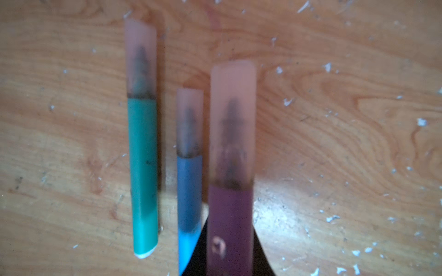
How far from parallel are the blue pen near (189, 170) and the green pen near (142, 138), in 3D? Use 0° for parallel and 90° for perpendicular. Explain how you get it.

Ends: upper (189, 88); lower (189, 273)
Axis, lower to upper (right, down, forward): [0.03, -0.98, -0.18]
Other ends: upper (139, 21); lower (145, 257)
Other axis, lower to upper: [0.06, -0.98, -0.20]
Result: 2 degrees.

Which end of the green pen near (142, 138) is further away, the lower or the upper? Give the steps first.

Ends: upper (139, 21); lower (145, 257)
Axis, lower to upper (right, down, forward): [0.06, -0.98, -0.20]
Result: The lower end.

